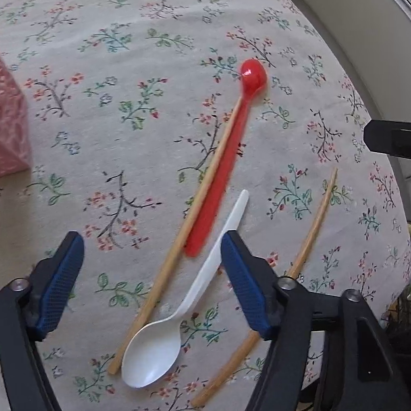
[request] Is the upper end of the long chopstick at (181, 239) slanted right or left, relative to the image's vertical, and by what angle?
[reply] Right by 25°
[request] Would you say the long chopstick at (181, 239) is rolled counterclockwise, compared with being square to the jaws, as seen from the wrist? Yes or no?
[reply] No
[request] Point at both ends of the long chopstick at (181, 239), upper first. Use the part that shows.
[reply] (240, 97) and (109, 373)
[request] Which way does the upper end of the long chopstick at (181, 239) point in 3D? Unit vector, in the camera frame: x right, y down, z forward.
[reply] (0.38, -0.90, 0.23)
